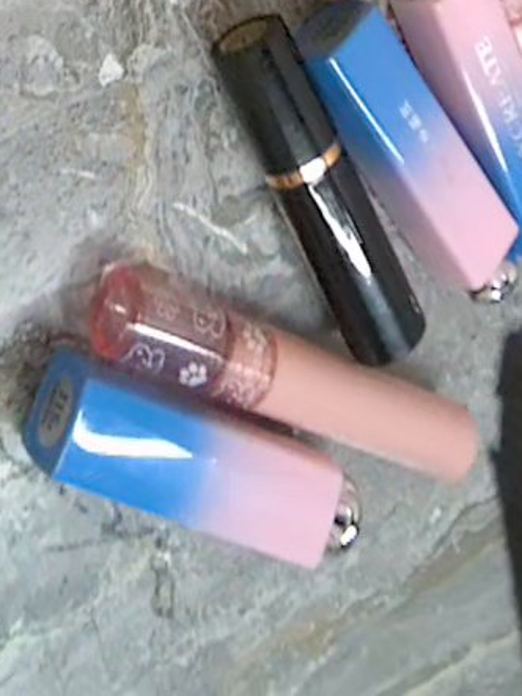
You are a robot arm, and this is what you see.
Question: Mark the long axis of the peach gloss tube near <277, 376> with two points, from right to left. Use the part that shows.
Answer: <479, 450> and <91, 307>

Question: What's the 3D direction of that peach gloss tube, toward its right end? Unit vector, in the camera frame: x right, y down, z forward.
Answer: [0.80, 0.24, 0.55]

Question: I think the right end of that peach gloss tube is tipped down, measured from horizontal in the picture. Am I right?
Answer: yep

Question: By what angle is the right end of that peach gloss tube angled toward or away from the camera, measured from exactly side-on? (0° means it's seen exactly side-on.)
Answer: away by 36°

